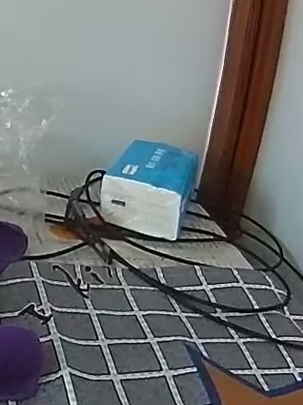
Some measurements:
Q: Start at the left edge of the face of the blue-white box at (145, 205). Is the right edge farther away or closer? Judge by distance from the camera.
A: Closer.
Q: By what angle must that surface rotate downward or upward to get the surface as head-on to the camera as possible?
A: Turn it 19° upward.
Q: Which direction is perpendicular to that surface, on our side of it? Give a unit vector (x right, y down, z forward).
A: x=-0.19, y=0.32, z=-0.93
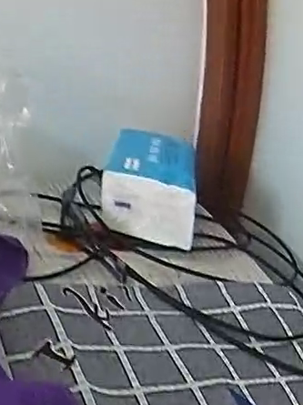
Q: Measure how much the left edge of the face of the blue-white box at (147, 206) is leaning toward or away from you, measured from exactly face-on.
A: 5° away from me.
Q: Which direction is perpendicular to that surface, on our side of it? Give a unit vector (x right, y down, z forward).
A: x=-0.07, y=0.34, z=-0.94
